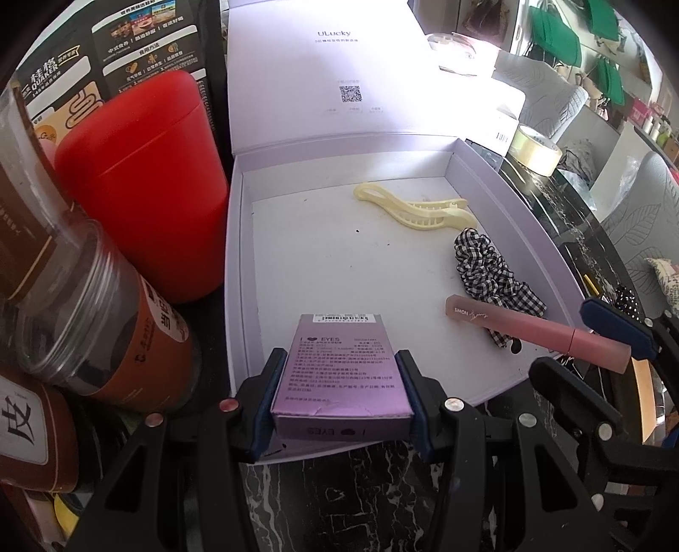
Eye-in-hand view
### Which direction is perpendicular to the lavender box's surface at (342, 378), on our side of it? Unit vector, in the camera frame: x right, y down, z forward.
[0.01, -0.97, -0.25]

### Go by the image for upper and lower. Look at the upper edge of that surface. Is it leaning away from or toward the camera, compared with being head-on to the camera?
away

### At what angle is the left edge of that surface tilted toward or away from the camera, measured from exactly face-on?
2° toward

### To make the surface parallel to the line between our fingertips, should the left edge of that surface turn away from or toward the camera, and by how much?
0°

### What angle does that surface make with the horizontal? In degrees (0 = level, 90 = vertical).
44°

